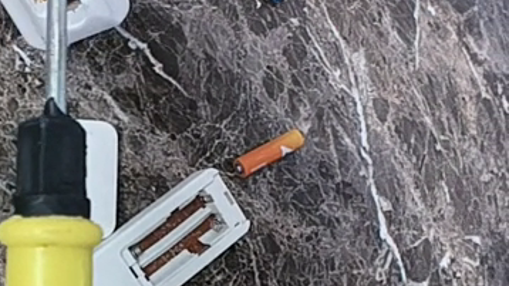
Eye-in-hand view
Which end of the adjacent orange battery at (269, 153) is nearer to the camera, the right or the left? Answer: Left.
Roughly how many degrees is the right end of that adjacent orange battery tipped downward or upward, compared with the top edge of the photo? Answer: 27° up.
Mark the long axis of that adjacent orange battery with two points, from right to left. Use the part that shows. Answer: (303, 136) and (236, 170)
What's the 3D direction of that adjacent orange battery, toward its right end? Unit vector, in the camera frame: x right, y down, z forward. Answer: (0.76, -0.37, 0.54)
